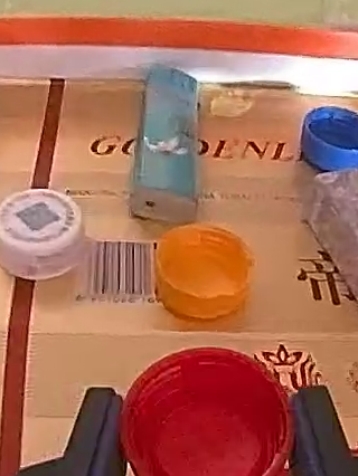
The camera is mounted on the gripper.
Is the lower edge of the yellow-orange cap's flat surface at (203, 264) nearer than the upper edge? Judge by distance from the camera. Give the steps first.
Normal (right, down, forward): [0.10, -0.52, -0.85]
Result: Yes

